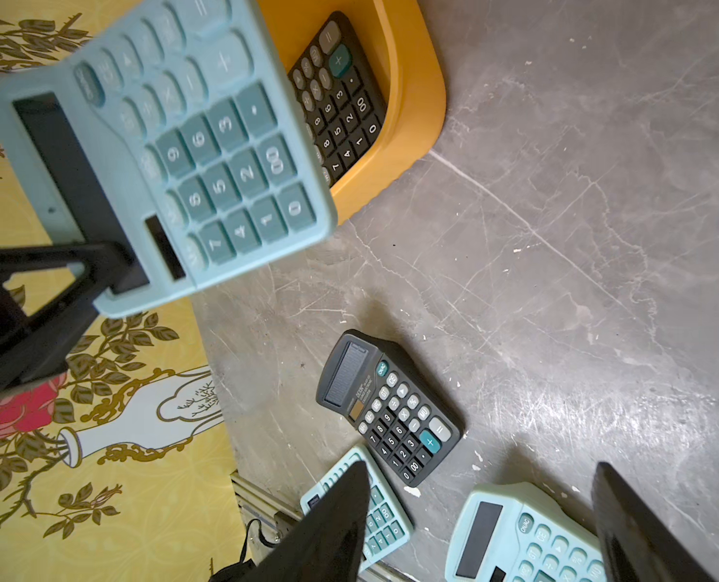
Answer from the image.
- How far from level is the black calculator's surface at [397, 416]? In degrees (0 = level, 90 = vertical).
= 8°
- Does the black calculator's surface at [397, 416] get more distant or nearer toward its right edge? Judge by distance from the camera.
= nearer
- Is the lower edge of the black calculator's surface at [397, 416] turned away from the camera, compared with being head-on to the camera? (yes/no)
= yes
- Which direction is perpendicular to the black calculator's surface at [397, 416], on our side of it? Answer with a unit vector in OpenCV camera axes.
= x=-0.70, y=0.28, z=-0.66
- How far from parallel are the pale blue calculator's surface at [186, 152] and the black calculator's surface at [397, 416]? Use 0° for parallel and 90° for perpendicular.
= 12°
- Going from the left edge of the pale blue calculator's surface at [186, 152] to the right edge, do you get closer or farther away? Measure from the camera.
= closer
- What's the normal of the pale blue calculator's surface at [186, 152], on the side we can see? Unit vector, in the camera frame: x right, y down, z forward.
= x=-0.53, y=0.32, z=-0.78
